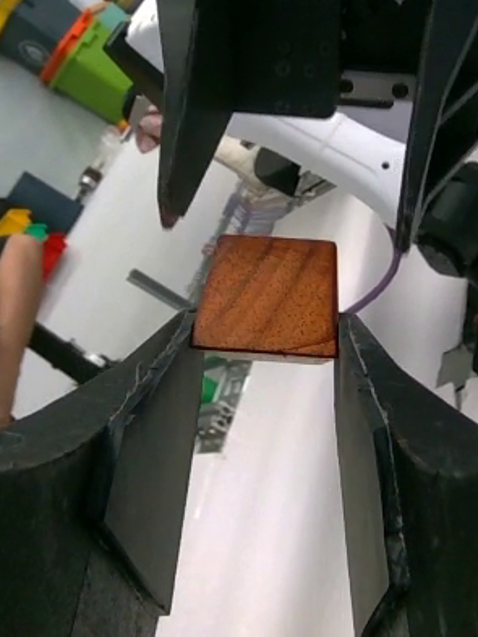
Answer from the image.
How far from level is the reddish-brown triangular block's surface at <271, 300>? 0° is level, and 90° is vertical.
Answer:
49 deg
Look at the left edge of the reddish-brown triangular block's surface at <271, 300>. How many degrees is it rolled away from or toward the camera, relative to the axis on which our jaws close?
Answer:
Toward by 1 deg
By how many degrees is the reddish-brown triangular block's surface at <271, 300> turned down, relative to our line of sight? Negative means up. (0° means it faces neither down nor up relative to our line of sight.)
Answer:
-50
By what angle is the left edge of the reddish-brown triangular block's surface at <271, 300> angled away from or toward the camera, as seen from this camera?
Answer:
Away by 2 deg
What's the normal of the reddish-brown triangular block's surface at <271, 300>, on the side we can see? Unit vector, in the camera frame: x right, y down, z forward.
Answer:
x=-0.05, y=-0.75, z=-0.66
